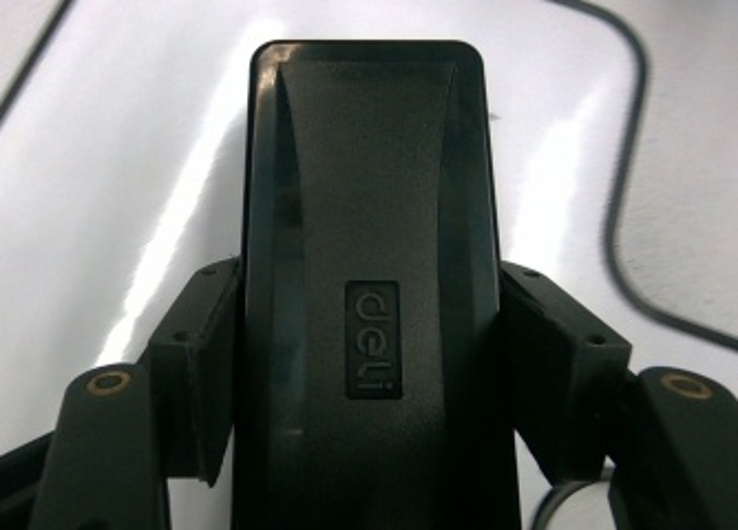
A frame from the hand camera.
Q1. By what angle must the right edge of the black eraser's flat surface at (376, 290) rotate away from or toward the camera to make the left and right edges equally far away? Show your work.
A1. Normal (right, down, forward): (0.10, -0.20, -0.97)
Result: Turn it 7° toward the camera

